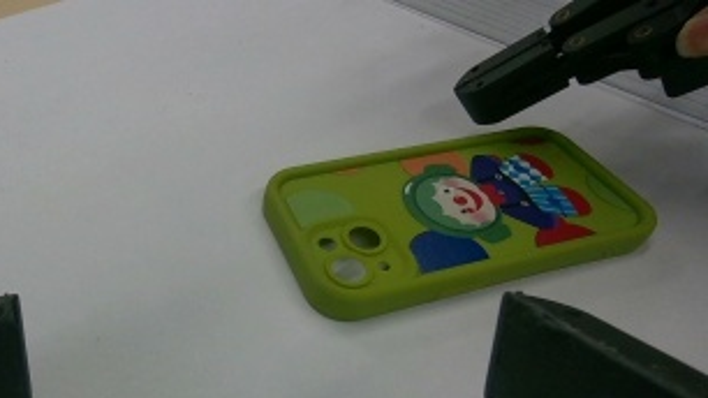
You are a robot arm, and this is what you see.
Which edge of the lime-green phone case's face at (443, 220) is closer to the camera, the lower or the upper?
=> The lower edge
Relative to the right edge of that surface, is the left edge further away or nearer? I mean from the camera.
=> Nearer
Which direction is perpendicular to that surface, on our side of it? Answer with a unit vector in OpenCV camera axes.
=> x=0.22, y=-0.74, z=-0.64
